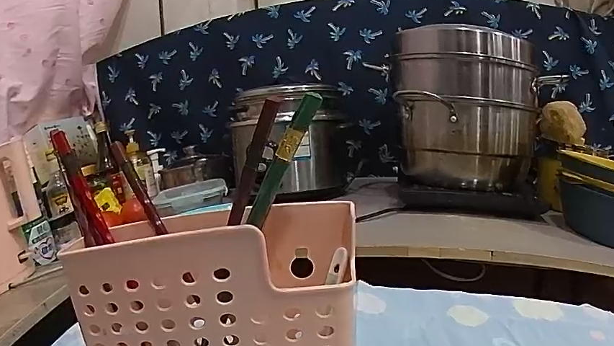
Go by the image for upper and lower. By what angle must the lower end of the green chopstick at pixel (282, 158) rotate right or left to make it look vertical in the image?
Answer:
turn it right by 25 deg
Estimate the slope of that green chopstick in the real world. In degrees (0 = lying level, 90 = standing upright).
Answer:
62 deg
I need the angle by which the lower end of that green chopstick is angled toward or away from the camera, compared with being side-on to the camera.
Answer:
away by 7 deg
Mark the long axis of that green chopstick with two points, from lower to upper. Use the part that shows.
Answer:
(252, 225) and (315, 93)
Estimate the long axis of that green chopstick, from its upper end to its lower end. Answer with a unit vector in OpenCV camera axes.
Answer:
(-0.41, 0.90, 0.13)
